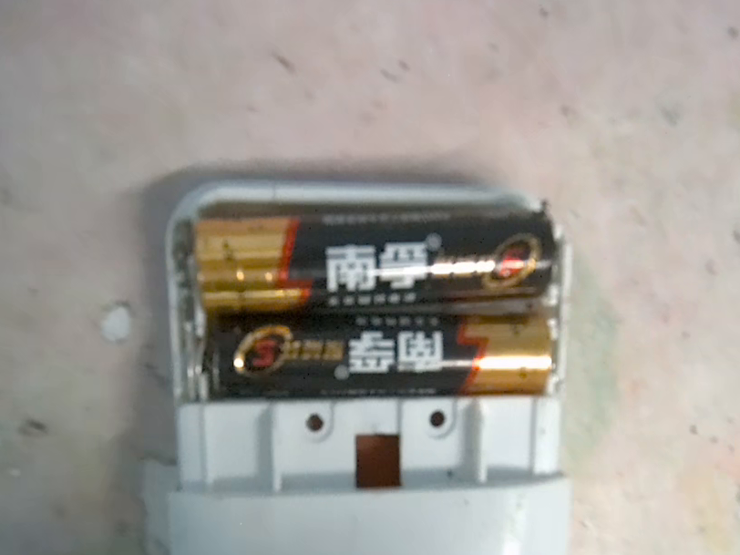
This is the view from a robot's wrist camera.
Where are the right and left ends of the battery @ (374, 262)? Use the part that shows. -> (555, 258) and (194, 267)
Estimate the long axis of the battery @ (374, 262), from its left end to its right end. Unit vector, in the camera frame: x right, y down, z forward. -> [0.99, -0.02, 0.14]
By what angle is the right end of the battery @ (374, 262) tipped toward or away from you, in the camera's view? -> 10 degrees away.
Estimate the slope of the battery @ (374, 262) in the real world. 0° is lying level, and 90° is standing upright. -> 5 degrees.
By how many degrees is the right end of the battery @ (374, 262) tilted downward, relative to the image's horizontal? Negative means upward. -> -1
